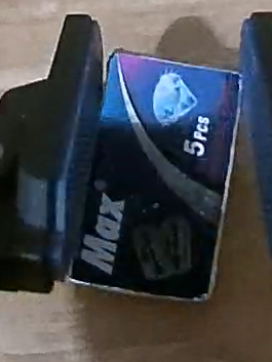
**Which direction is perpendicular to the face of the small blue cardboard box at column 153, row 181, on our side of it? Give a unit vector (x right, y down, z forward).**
[-0.04, -0.11, -0.99]

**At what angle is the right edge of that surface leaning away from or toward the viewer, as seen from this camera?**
toward by 1 deg

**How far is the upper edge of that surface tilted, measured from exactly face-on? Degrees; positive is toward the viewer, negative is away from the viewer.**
-6

